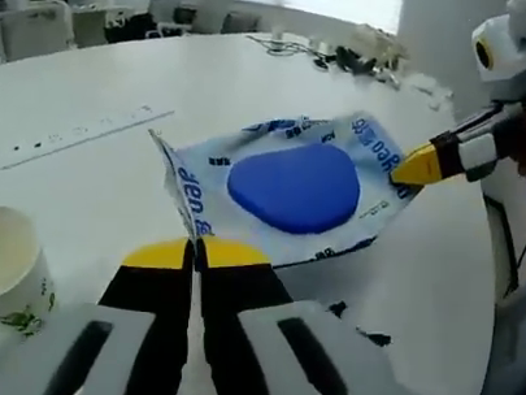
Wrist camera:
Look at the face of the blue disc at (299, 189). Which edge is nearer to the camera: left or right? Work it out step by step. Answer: Normal (right, down, forward): (0.23, -0.61, -0.76)
Result: Left
